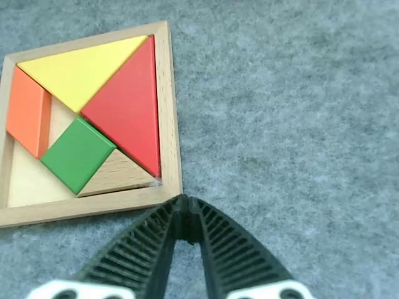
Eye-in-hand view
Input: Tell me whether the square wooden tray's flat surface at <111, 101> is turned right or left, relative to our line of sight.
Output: left
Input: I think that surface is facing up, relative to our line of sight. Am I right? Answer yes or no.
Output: yes
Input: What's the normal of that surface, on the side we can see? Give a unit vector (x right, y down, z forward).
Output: [-0.20, -0.29, -0.94]
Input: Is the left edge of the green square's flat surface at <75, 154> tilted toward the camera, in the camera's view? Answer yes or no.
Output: no
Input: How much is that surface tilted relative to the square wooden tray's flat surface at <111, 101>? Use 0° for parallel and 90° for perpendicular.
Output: 1 deg
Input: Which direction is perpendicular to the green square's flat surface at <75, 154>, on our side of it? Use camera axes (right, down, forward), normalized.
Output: [-0.21, -0.28, -0.93]
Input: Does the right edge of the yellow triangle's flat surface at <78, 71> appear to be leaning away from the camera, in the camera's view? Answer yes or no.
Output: no
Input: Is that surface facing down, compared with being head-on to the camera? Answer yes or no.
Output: no
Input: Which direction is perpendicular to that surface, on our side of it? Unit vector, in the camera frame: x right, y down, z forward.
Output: [-0.20, -0.32, -0.93]
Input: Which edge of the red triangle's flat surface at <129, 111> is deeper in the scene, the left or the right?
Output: the left edge
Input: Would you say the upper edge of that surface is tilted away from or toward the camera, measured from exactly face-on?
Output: away from the camera
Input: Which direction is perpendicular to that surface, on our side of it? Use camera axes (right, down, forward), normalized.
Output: [-0.18, -0.30, -0.94]
